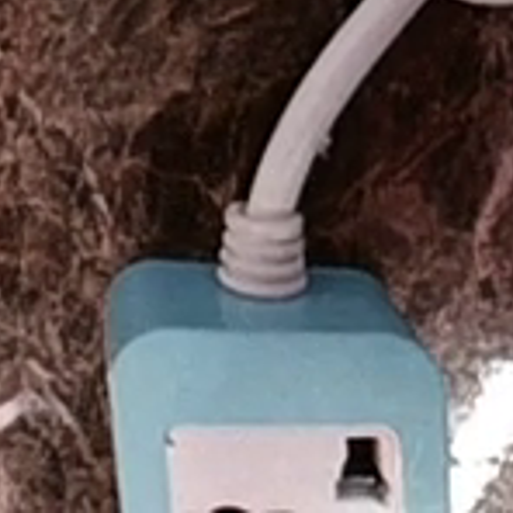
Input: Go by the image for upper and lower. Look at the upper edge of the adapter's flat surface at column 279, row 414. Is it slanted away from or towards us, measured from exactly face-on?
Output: towards us
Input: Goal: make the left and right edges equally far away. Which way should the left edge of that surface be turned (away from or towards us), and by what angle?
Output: turn it 7 degrees away from us
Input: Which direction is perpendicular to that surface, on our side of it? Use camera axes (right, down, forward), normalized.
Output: (0.09, 0.29, -0.95)
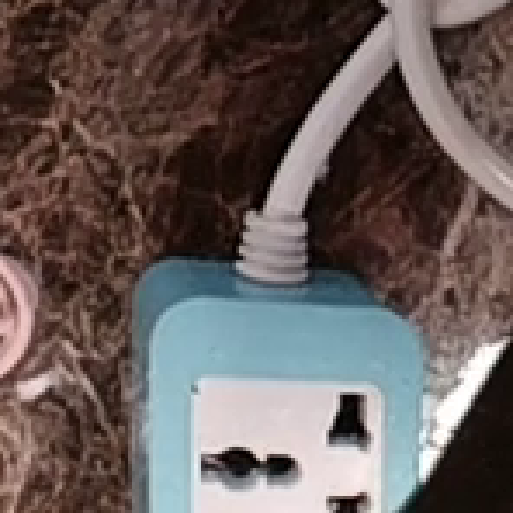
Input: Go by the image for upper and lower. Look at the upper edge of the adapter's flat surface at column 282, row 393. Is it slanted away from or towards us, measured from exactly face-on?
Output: towards us
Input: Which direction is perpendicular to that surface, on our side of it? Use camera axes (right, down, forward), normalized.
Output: (0.15, 0.20, -0.97)
